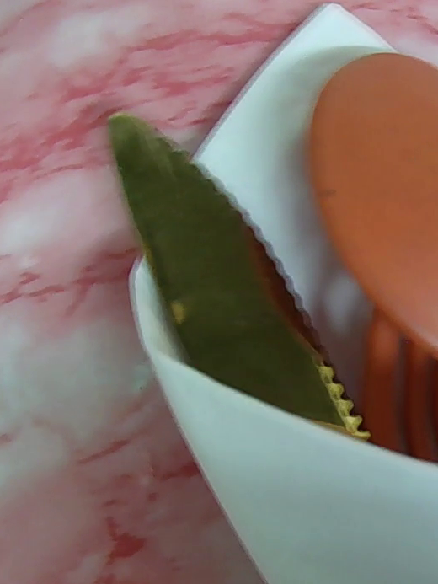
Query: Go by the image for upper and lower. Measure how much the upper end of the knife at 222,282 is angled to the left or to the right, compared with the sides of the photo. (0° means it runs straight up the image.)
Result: 35° left
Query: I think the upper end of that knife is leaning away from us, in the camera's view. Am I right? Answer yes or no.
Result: Yes
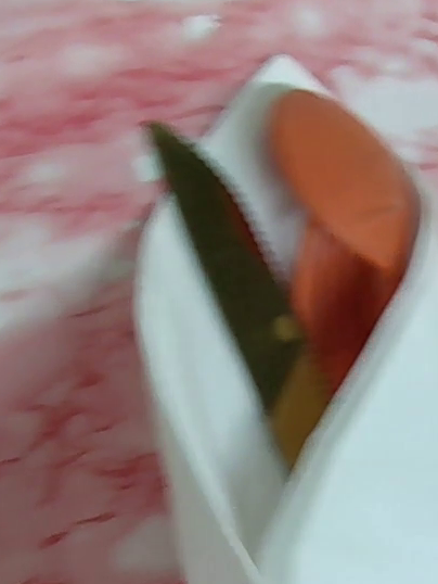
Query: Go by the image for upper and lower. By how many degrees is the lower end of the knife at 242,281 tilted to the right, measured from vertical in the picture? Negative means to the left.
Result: 25
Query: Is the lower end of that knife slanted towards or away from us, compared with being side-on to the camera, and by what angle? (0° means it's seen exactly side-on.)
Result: 0°
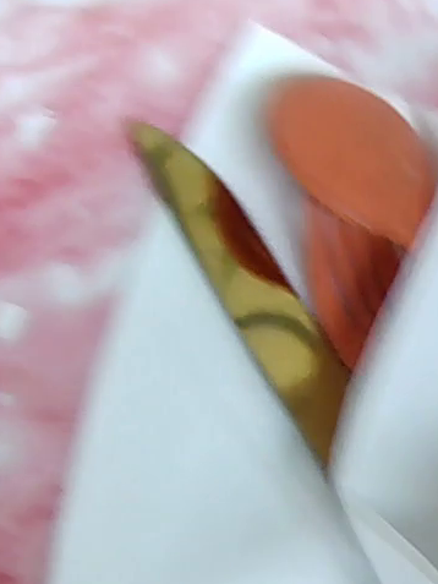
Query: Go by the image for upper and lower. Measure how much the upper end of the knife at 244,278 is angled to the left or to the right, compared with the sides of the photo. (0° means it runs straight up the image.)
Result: 31° left
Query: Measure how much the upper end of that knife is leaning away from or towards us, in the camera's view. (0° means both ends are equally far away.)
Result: 1° away
